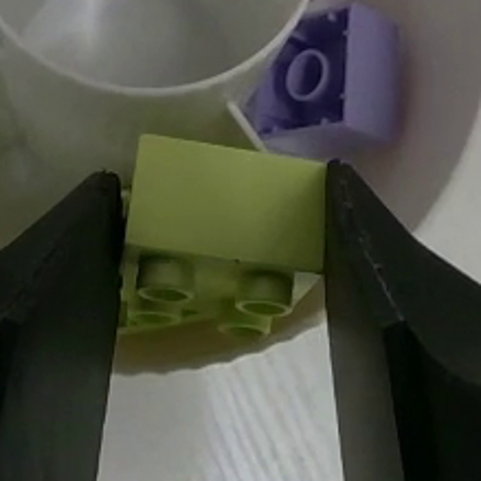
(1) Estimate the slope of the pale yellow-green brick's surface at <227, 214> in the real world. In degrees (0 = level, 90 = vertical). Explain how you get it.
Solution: Normal (right, down, forward): (0.08, -0.11, -0.99)
Up: (0.17, -0.10, -0.98)
Result: 5 deg
